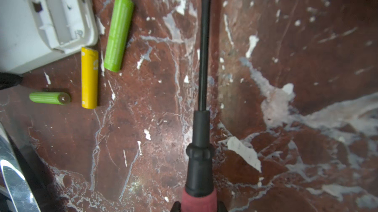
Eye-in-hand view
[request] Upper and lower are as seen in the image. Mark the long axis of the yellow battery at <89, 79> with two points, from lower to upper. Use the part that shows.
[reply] <89, 108> and <89, 48>
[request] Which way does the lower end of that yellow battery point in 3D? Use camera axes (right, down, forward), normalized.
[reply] [-0.20, 0.96, 0.18]
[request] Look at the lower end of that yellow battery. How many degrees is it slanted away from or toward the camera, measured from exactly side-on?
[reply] away from the camera by 8°
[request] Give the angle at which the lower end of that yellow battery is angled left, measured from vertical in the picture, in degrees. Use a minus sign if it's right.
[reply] -1
